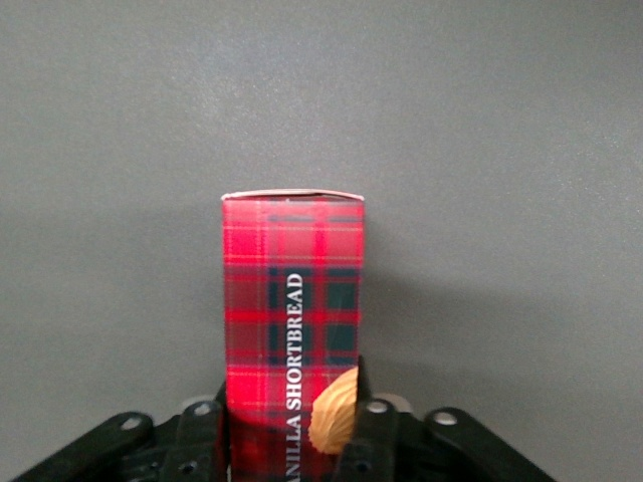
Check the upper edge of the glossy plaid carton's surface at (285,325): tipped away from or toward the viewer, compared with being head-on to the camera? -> toward the viewer
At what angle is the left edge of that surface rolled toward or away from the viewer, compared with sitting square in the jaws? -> 1° away from the viewer
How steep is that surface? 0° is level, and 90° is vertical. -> 2°
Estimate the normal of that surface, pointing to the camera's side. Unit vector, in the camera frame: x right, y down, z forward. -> [-0.01, 0.12, -0.99]
